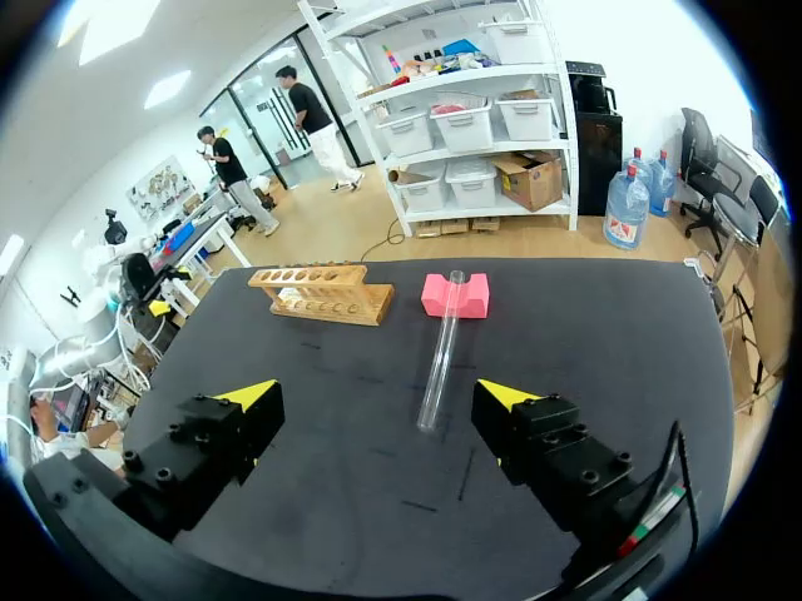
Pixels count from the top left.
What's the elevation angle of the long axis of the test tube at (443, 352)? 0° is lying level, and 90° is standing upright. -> 7°
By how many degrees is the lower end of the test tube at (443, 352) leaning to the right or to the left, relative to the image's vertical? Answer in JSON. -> {"direction": "left", "degrees": 12}
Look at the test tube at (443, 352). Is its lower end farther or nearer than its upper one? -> nearer
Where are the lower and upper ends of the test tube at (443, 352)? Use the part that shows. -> (424, 432) and (457, 270)
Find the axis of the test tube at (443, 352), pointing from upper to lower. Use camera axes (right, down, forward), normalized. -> (-0.24, 0.84, -0.48)
